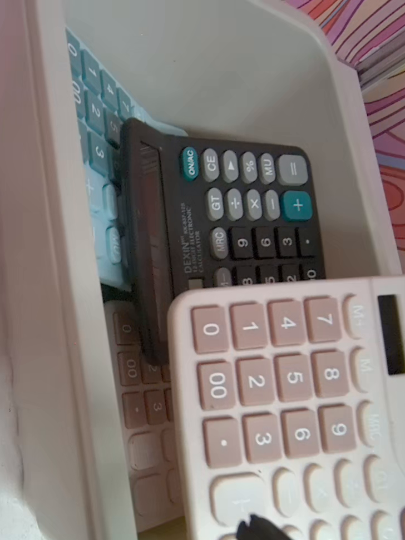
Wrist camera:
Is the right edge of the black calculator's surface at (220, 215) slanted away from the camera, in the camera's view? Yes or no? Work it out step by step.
Normal (right, down, forward): (0.64, -0.23, -0.73)
Result: yes
